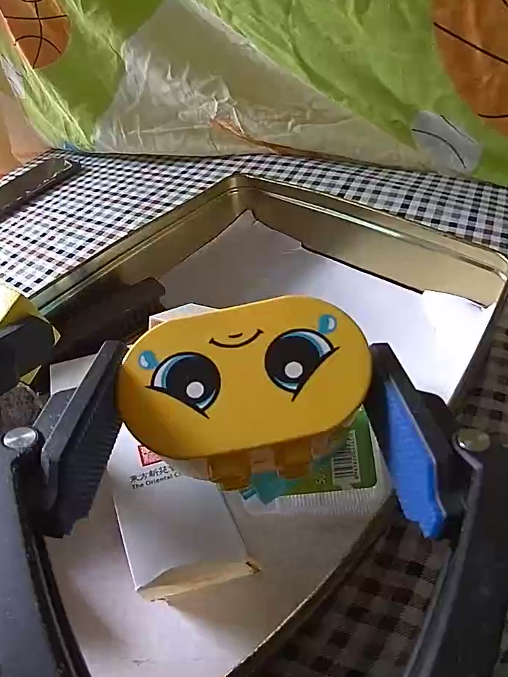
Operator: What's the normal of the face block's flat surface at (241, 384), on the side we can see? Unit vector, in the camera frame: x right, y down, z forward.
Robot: (-0.08, -0.44, -0.89)
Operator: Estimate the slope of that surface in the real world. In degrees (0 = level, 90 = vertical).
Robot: 17°
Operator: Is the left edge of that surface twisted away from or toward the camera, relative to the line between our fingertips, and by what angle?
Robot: Away by 6°
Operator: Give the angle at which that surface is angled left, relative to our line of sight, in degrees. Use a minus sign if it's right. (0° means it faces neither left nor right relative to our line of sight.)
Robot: 6
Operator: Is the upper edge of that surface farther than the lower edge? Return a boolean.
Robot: True
